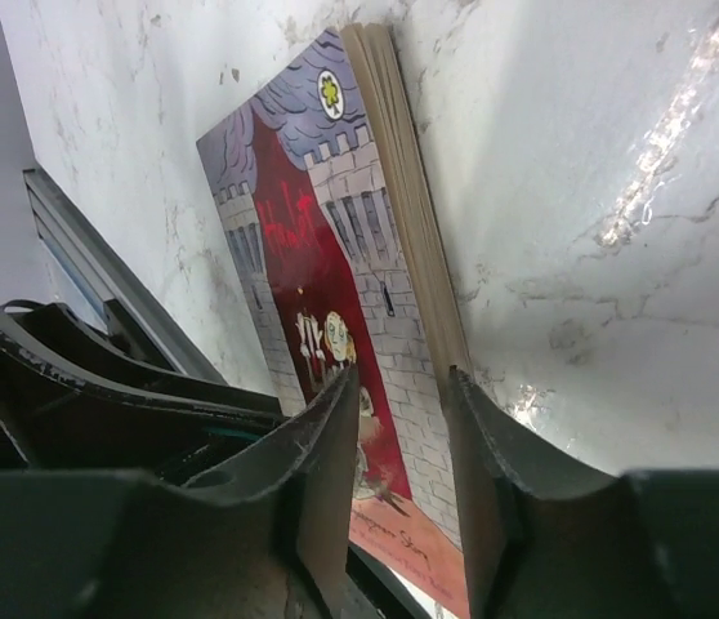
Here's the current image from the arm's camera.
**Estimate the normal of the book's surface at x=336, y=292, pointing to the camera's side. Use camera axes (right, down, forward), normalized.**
x=-0.79, y=0.31, z=-0.53

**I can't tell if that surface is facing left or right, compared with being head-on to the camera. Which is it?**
left

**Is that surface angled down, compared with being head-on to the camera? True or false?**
true

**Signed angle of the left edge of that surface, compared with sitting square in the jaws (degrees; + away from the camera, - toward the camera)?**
48

